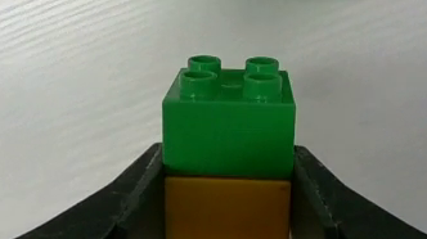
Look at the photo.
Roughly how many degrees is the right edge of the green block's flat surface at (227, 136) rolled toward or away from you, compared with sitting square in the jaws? 2 degrees toward
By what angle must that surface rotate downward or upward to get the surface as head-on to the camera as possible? turn it 22 degrees up
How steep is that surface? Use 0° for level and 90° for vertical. 9 degrees
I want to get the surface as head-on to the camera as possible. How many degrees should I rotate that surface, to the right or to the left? turn it 3 degrees right
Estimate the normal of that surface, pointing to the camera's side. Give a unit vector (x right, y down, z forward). (-0.07, 0.33, -0.94)
